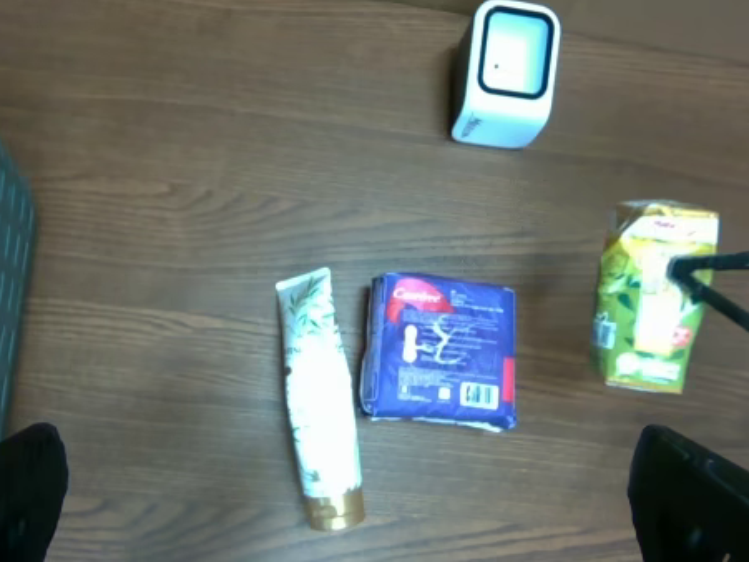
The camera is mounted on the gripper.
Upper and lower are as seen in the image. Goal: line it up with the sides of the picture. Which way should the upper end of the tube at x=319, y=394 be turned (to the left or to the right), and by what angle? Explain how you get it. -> Ends: upper x=302, y=271; lower x=338, y=529
Result: turn it right by 8°
